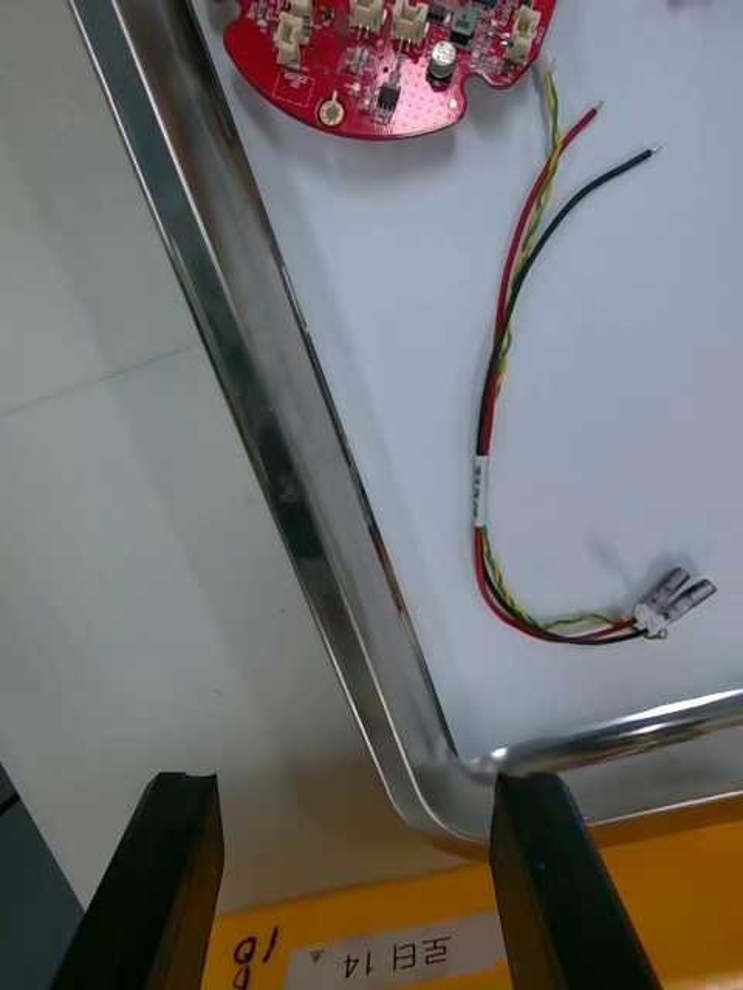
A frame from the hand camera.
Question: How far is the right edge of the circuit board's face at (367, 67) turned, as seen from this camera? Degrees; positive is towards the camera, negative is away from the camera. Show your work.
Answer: Normal (right, down, forward): x=-0.05, y=0.15, z=-0.99
Result: 4

